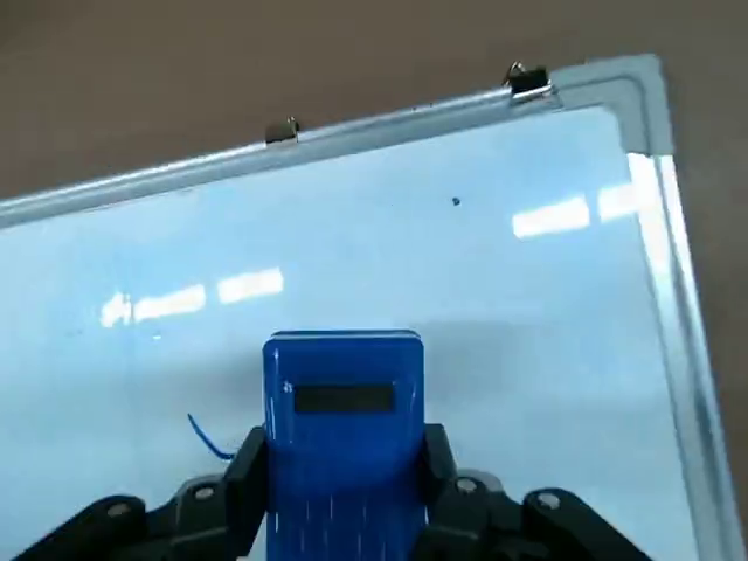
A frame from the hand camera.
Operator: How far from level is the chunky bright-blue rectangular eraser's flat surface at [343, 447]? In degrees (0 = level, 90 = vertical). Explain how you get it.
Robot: Normal (right, down, forward): [0.02, -0.01, -1.00]
Up: [-0.19, -0.03, -0.98]
Result: 12°
